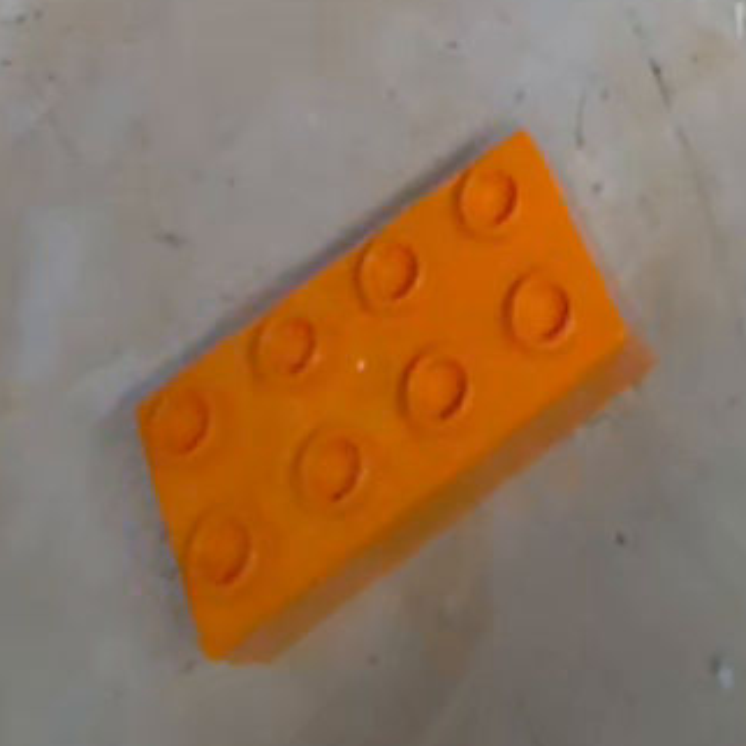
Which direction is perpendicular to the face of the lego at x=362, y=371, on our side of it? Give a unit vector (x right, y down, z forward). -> [-0.33, -0.14, -0.93]
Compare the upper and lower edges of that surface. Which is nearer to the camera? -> the lower edge
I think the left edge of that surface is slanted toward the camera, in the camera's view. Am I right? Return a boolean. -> false
